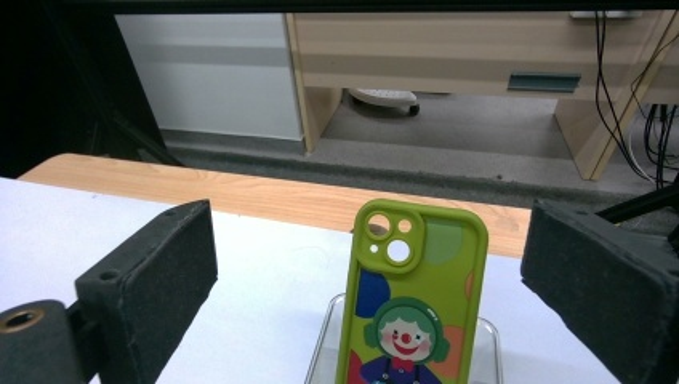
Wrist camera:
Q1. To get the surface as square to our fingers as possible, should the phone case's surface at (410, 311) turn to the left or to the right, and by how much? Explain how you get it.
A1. Normal (right, down, forward): x=-0.22, y=-0.04, z=-0.97
Fingers: x=-0.01, y=-0.30, z=0.96
Result: Turn it 14 degrees to the right

